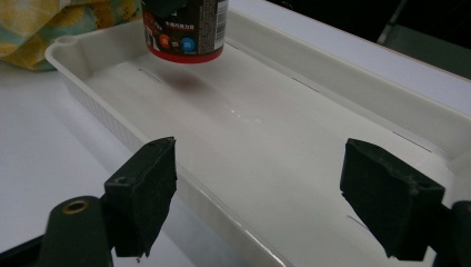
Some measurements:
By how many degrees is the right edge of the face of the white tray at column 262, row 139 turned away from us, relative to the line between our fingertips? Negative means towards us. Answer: 6
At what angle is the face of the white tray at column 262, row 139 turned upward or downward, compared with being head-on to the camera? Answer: upward by 42°
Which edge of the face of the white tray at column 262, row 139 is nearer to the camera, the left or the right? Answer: the left edge
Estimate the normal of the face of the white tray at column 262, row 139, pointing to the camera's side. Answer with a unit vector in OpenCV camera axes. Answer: [0.11, -0.68, -0.72]
